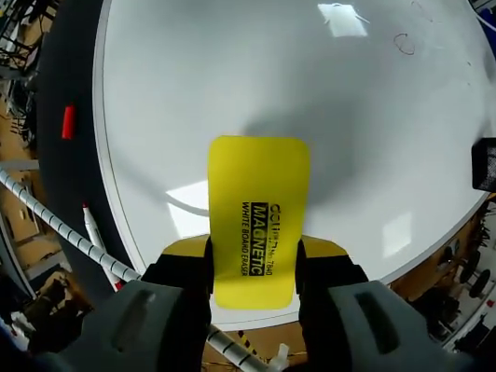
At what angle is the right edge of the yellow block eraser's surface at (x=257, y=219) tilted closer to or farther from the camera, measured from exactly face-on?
4 degrees farther
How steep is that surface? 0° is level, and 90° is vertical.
2 degrees
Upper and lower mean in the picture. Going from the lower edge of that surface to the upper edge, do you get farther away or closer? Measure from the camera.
closer
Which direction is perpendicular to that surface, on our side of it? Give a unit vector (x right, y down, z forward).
(0.01, 0.18, -0.98)
